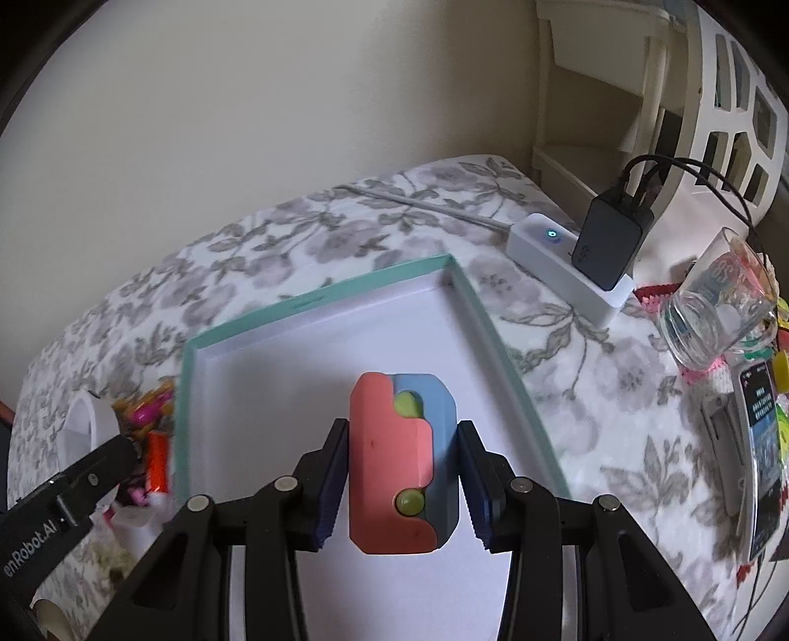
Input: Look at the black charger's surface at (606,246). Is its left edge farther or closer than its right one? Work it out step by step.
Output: Normal (right, down, forward): x=-0.77, y=0.56, z=-0.30
Result: Farther.
